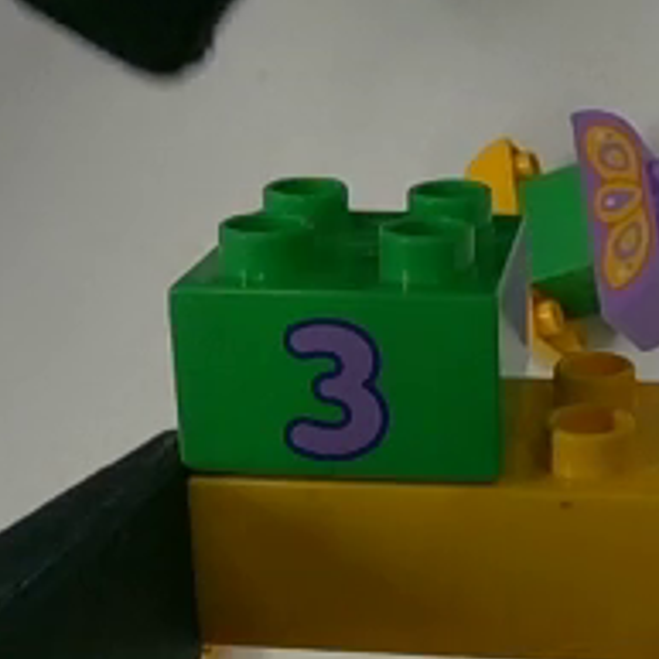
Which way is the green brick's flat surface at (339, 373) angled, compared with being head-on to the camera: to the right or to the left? to the left
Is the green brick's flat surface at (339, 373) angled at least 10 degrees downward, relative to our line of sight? yes
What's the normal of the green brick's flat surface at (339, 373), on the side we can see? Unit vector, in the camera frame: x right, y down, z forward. [-0.23, 0.32, -0.92]
